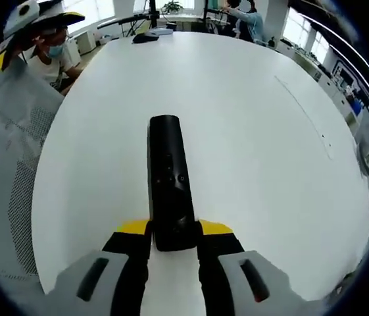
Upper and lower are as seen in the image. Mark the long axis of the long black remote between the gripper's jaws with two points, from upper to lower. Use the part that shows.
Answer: x=162, y=115 and x=178, y=250
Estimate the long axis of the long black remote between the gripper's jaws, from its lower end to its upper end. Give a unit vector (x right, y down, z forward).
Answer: x=-0.15, y=-0.90, z=0.40
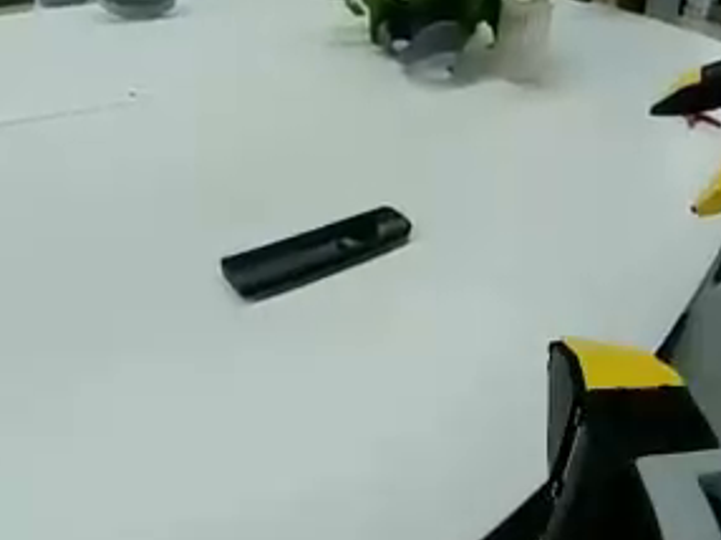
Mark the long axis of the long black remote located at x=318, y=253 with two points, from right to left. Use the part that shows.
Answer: x=408, y=219 and x=227, y=283
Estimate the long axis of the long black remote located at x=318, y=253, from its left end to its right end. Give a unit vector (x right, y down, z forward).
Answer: x=0.80, y=-0.32, z=0.51
